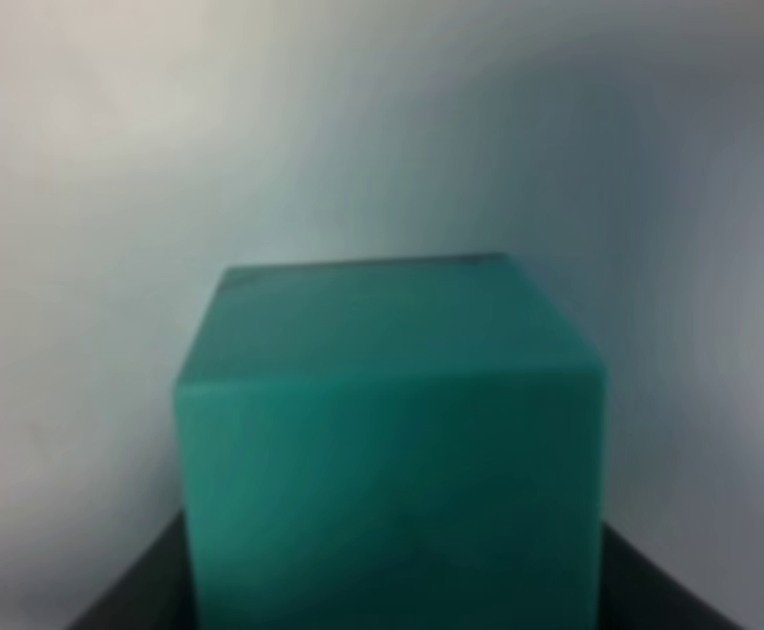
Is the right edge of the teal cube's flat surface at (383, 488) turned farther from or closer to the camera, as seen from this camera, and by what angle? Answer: farther by 5°
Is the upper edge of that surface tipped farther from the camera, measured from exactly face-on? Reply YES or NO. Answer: NO
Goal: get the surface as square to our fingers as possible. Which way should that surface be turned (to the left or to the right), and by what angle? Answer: turn it left by 1°
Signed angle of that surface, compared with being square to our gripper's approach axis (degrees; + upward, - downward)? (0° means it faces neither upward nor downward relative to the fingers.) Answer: 7
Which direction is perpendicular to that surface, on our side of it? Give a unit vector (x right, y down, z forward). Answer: x=0.08, y=0.26, z=-0.96
